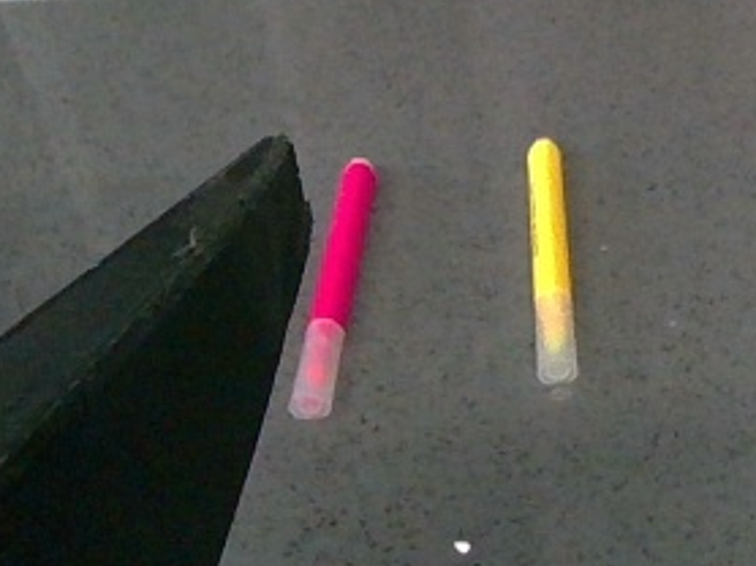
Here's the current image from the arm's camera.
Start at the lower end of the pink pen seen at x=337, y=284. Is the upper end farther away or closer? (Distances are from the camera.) farther away
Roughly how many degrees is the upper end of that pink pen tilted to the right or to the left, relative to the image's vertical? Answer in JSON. {"direction": "right", "degrees": 12}
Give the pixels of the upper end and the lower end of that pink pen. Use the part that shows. x=364, y=159 and x=307, y=418
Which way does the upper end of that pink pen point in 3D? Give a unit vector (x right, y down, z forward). (0.11, -0.74, 0.66)
